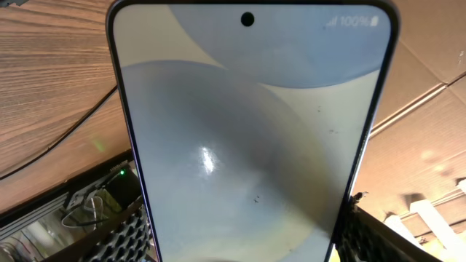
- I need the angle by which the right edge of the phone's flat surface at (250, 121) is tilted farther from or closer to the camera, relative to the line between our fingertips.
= Closer by 3°.
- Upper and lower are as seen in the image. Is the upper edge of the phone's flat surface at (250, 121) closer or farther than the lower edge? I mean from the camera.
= Closer.
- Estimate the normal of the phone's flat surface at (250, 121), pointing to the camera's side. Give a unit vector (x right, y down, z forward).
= [-0.05, 0.44, -0.90]
